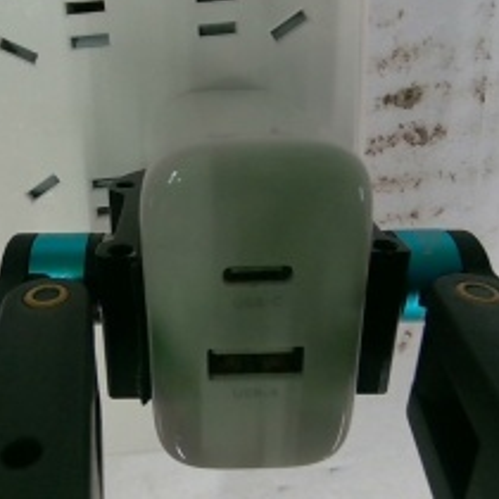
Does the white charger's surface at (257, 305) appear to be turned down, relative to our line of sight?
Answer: Yep
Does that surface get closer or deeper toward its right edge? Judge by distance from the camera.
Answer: Deeper
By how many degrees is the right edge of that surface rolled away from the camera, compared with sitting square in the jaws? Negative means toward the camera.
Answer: 0
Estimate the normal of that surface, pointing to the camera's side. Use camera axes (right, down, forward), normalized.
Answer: [0.13, 0.36, -0.92]
